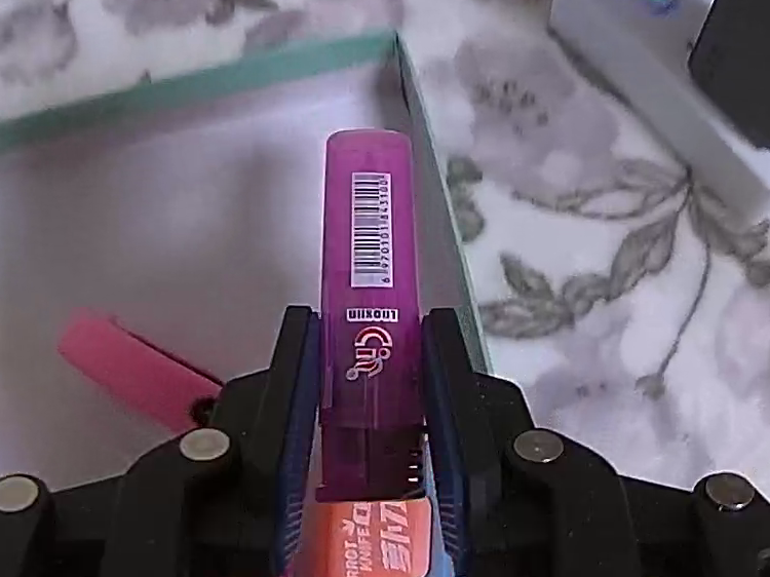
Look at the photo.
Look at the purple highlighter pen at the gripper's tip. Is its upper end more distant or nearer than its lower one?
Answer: More distant.
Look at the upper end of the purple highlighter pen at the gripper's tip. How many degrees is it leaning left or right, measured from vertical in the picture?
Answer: Left by 2°.
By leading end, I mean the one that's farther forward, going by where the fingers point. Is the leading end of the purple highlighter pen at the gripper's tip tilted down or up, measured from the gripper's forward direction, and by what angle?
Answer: Up by 44°.
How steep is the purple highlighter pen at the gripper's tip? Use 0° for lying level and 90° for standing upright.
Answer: 3°.
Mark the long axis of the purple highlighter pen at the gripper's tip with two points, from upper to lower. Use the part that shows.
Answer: <366, 130> and <379, 501>
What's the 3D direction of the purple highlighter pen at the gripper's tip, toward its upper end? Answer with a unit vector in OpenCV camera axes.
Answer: [-0.04, -0.94, 0.33]
